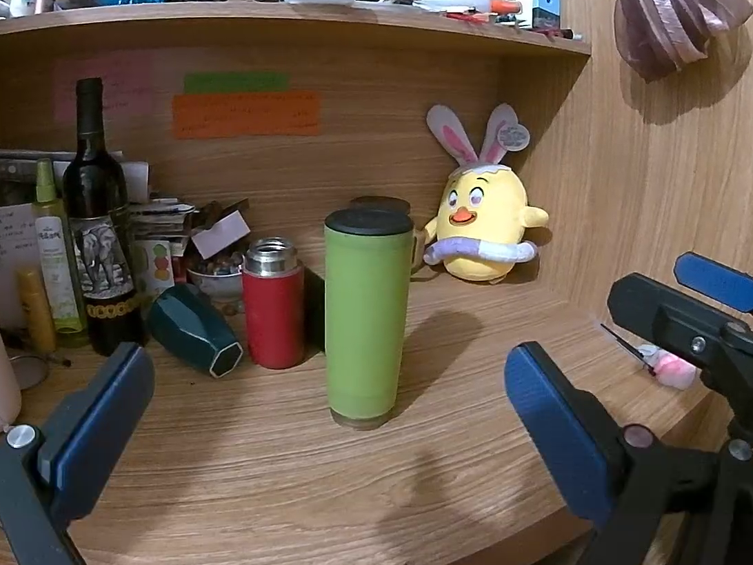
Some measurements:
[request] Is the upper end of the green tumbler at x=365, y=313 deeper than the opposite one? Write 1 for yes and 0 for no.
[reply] 0
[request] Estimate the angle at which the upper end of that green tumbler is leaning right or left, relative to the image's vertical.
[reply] Right by 2 deg
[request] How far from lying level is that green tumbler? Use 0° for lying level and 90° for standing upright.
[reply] 88 deg
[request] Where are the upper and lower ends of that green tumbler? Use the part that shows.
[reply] x=367, y=202 and x=361, y=424
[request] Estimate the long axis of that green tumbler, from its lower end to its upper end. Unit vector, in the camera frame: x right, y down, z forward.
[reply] (0.03, -0.91, -0.41)
